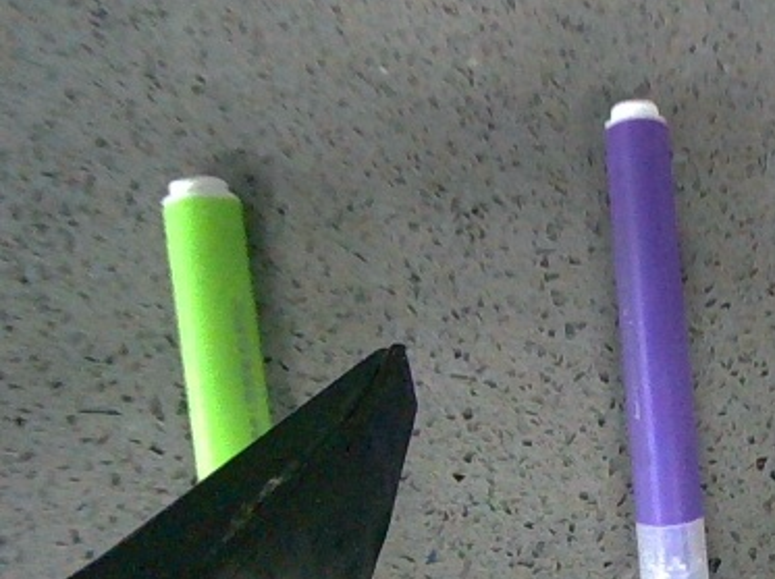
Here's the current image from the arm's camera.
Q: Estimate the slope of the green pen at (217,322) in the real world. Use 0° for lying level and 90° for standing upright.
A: 0 degrees.
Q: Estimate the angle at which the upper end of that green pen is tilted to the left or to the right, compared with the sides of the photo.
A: Left by 8 degrees.
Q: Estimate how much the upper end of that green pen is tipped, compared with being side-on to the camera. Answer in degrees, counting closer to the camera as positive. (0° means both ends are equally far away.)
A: -8
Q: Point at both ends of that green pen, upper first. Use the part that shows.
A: (198,177) and (237,469)
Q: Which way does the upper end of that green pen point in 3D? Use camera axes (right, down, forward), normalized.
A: (-0.17, -0.98, 0.14)
